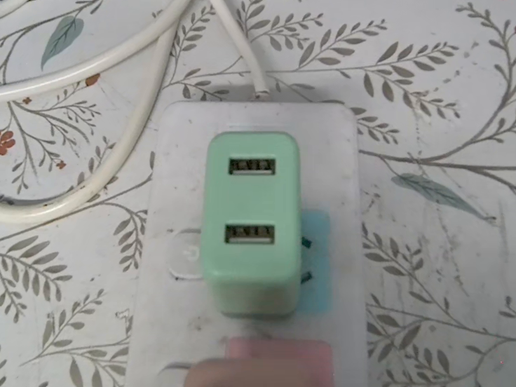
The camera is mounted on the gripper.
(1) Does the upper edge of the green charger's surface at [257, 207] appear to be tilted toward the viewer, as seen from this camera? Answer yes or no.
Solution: No.
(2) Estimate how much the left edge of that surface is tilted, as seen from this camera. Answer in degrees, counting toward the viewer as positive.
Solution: -1
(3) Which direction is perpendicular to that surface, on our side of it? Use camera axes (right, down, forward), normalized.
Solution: (-0.02, -0.40, -0.91)
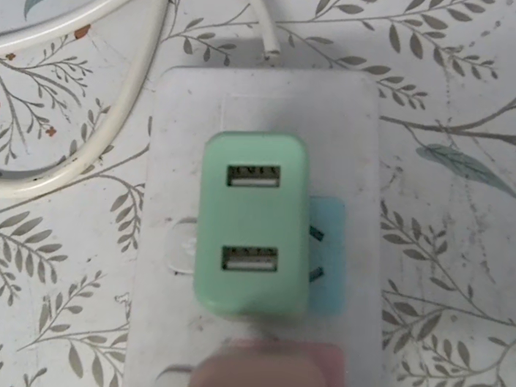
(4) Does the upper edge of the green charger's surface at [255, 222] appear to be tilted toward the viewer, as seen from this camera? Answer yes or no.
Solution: No.
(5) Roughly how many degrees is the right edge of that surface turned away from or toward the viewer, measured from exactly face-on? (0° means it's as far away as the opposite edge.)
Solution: 3 degrees toward.
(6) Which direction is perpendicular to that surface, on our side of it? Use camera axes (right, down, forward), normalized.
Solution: (-0.05, -0.25, -0.97)
